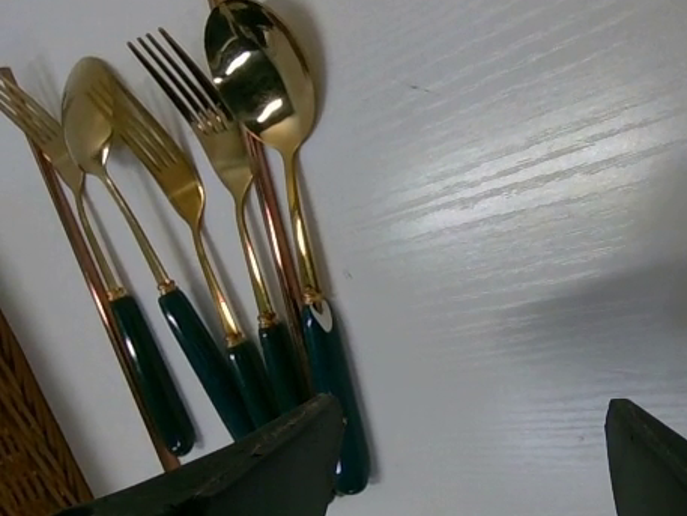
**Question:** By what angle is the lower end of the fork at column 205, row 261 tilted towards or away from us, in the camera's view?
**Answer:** 5 degrees towards

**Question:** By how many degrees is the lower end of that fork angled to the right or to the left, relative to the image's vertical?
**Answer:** 22 degrees right

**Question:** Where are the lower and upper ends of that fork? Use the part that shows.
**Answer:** column 269, row 421 and column 131, row 77

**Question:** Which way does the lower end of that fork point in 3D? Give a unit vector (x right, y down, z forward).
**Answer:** [0.32, 0.95, -0.02]

